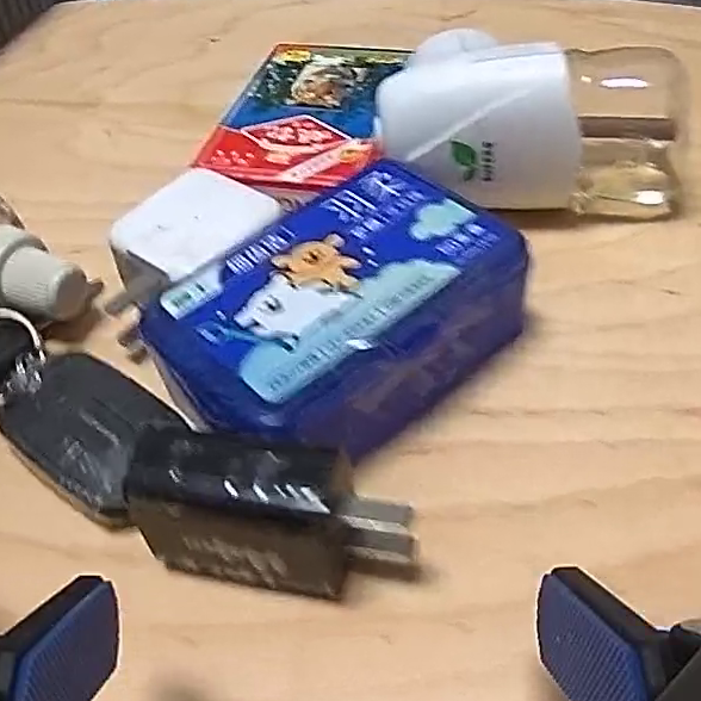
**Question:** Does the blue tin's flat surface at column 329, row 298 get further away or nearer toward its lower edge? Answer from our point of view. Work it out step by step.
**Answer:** Normal (right, down, forward): [-0.10, -0.67, -0.74]
Result: nearer

